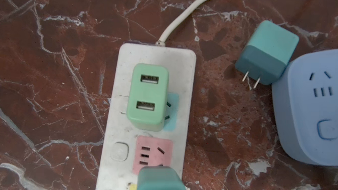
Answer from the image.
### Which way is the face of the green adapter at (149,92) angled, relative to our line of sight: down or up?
Up

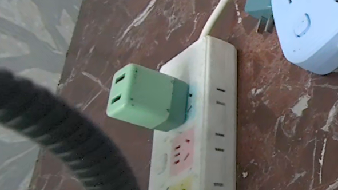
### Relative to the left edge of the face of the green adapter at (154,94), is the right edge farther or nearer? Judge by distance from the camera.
Farther

